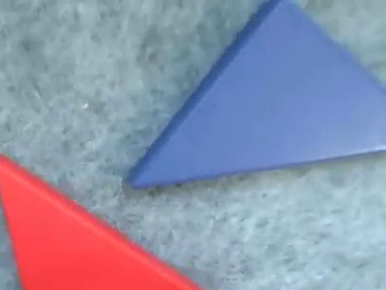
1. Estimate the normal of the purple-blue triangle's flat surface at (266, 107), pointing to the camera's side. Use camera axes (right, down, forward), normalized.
[0.22, 0.20, -0.96]
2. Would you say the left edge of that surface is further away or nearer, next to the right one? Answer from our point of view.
nearer
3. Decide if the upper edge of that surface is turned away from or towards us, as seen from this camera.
towards us
